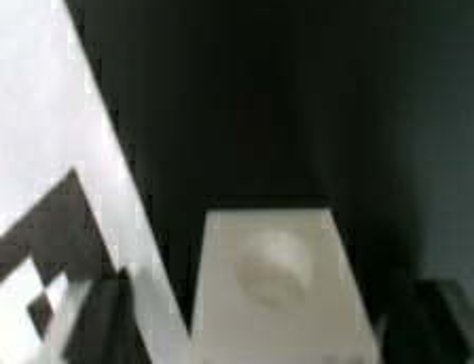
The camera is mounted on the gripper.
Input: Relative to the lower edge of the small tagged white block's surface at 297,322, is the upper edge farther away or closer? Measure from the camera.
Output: Farther away.
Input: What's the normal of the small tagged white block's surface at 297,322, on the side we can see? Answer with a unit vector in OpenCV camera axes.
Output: [-0.02, -0.93, -0.37]
